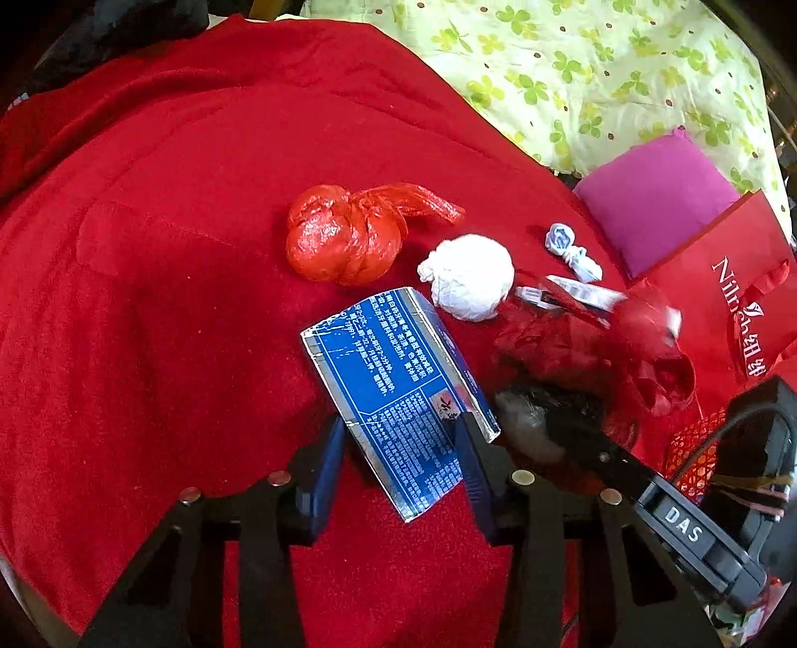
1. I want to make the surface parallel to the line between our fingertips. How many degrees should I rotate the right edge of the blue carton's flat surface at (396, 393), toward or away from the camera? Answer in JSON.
{"turn": "toward", "degrees": 14}
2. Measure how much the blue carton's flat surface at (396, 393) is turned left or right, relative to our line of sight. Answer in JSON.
{"direction": "right", "degrees": 14}
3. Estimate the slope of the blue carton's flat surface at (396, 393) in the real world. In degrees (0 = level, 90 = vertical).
14 deg
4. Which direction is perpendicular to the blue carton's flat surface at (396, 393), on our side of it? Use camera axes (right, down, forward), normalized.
x=0.25, y=-0.33, z=-0.91
